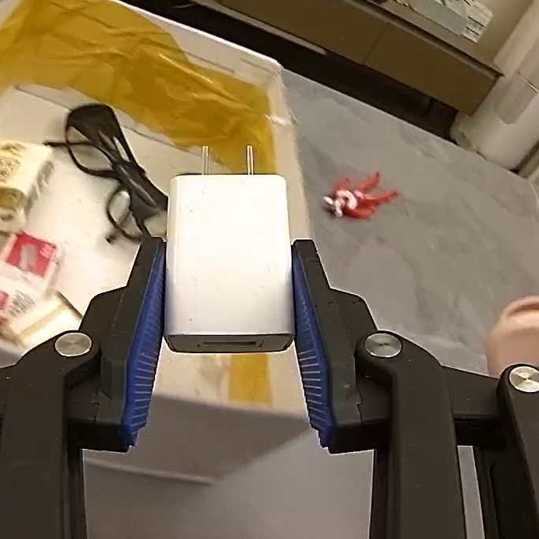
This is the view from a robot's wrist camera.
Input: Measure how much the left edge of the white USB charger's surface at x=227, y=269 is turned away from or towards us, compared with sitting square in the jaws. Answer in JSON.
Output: {"direction": "towards", "degrees": 2}
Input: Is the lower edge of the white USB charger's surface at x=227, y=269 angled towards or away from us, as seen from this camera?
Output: towards
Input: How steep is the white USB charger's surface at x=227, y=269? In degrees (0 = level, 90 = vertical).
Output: 28 degrees
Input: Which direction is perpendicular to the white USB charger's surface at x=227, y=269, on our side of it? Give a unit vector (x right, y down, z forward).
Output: [0.12, -0.33, -0.94]
